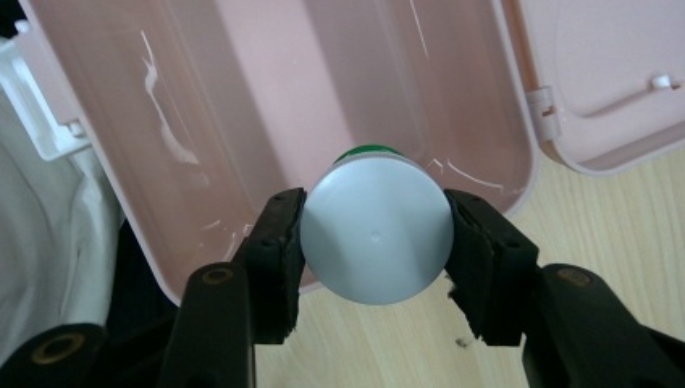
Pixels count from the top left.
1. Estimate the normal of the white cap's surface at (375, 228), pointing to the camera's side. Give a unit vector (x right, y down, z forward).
x=-0.02, y=0.18, z=-0.98
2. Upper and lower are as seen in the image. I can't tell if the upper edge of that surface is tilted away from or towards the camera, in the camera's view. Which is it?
Towards.
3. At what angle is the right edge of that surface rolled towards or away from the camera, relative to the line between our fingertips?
Towards by 2°.
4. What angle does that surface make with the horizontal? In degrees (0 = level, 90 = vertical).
4°.
